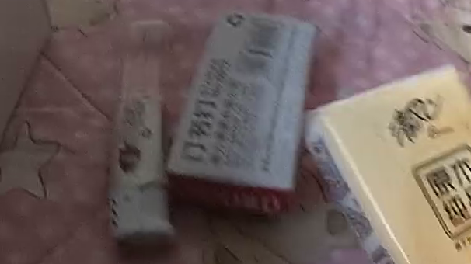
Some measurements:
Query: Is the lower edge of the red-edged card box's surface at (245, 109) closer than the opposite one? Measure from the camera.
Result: Yes
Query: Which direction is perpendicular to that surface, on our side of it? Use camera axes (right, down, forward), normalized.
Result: x=-0.02, y=-0.56, z=-0.83
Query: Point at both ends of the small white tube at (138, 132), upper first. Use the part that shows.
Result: (149, 20) and (140, 244)
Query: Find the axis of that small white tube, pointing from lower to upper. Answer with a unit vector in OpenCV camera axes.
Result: x=-0.10, y=-0.78, z=0.62
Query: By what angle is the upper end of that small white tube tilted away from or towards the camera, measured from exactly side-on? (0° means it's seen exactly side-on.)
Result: Away by 41°
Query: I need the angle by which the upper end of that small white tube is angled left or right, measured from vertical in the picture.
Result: Right by 2°
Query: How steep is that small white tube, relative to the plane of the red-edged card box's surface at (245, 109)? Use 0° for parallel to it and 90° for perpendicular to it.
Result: 4°
